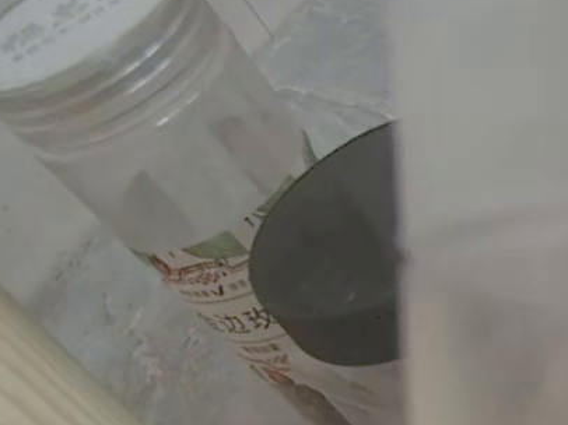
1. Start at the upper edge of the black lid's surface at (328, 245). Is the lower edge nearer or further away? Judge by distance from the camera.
nearer
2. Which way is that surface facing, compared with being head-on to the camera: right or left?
left
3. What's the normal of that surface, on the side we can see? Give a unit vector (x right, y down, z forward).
x=-0.56, y=-0.69, z=-0.47
